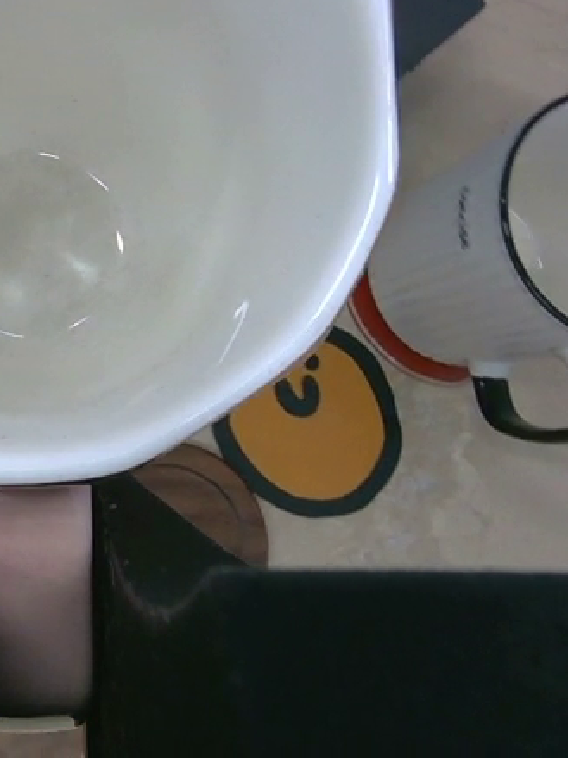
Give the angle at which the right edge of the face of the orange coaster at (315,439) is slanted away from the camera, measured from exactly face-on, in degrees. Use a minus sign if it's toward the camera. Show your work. Normal (right, down, forward): x=0.39, y=-0.09, z=-0.92
Result: 25
